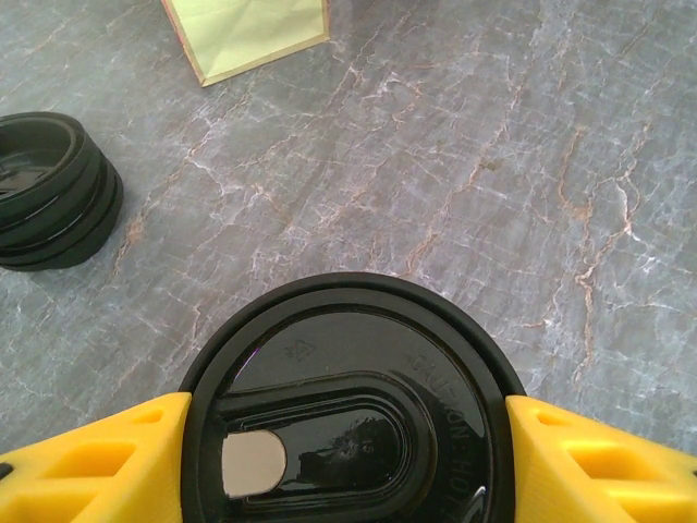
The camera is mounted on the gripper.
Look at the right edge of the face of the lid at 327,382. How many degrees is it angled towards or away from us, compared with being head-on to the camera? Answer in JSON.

{"direction": "towards", "degrees": 4}

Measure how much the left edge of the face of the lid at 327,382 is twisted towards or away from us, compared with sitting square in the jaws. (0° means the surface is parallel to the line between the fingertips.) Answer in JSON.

{"direction": "none", "degrees": 0}

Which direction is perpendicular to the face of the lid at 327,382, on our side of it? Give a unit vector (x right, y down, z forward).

(-0.03, -0.39, -0.92)

